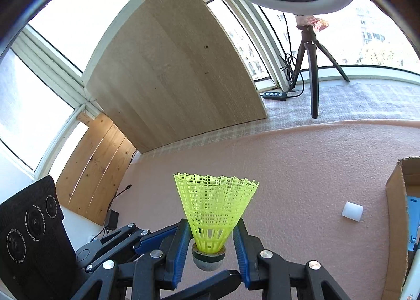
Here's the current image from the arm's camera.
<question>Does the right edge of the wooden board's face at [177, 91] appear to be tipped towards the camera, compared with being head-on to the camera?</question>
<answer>yes</answer>
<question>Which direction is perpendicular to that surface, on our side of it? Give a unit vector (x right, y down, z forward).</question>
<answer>[-0.36, 0.65, -0.67]</answer>
